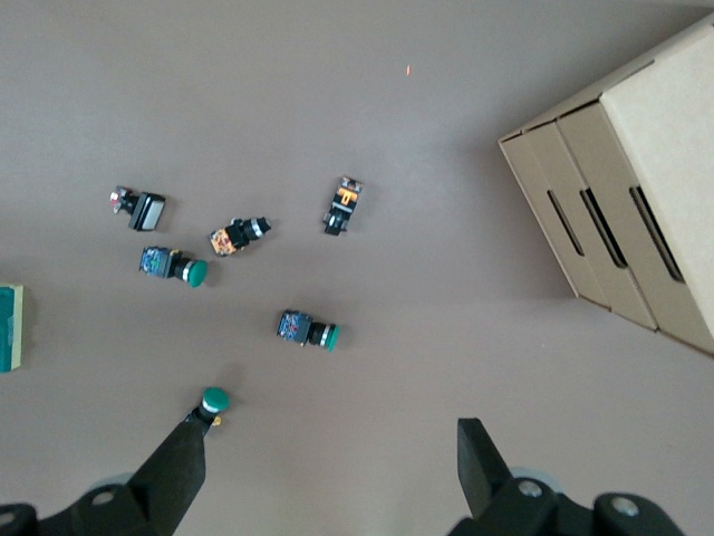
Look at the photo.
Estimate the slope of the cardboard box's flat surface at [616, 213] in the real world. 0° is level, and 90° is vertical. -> 90°
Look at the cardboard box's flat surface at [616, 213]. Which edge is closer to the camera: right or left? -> The right edge
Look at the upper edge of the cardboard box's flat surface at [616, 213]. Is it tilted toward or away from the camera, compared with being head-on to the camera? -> Toward the camera
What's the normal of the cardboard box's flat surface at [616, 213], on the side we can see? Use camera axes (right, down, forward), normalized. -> (-0.86, 0.49, 0.09)
